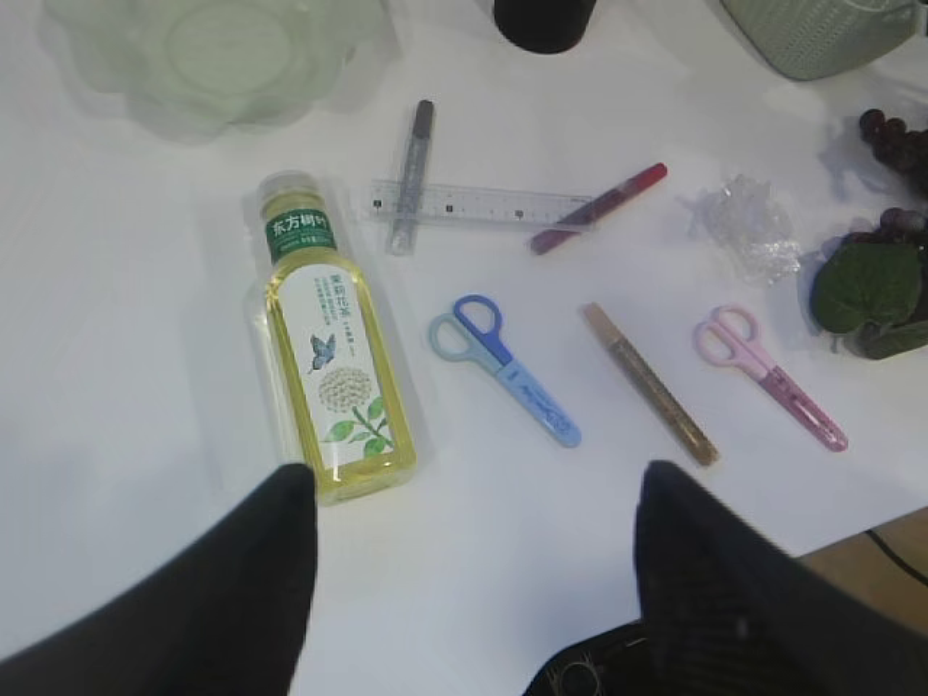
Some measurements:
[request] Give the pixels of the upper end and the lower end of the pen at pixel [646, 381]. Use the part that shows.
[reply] [586, 305] and [711, 463]
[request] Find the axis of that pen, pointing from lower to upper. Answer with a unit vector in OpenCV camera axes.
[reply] (-0.58, -0.79, 0.20)
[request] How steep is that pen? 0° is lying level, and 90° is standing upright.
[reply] 0 degrees
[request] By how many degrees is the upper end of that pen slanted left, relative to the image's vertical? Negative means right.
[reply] 38
